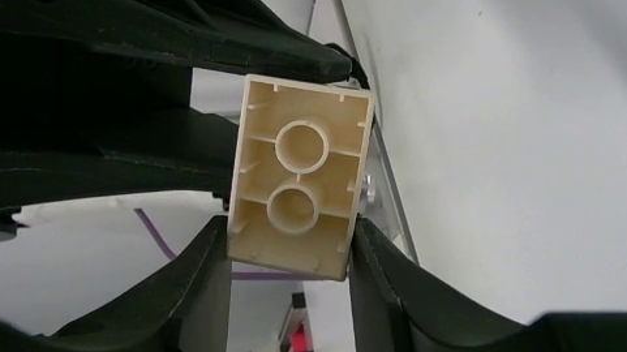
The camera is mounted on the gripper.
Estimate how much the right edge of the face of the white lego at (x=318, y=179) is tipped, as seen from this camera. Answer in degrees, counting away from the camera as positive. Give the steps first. Normal (right, down, forward): x=-0.09, y=0.17, z=-0.98
Result: -5
